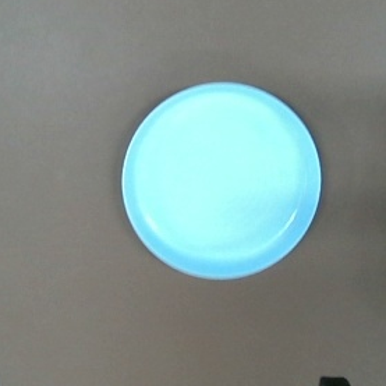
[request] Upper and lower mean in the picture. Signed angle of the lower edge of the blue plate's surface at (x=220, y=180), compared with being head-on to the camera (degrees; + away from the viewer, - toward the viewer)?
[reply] 12
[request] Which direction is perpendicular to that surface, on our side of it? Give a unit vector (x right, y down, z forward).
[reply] x=-0.02, y=0.23, z=-0.97
